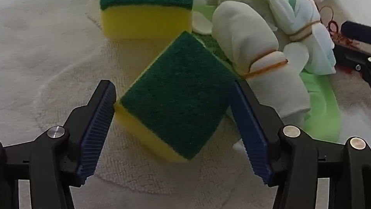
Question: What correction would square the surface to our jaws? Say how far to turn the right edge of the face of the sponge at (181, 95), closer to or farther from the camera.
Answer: turn it 8° closer to the camera

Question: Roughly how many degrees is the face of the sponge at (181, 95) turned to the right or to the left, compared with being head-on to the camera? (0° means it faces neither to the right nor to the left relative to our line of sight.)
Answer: 11° right

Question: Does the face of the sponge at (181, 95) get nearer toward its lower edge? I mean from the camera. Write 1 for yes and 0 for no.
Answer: 1

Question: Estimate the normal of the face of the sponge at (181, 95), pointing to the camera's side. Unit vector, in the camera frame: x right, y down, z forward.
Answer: [0.20, -0.20, -0.96]

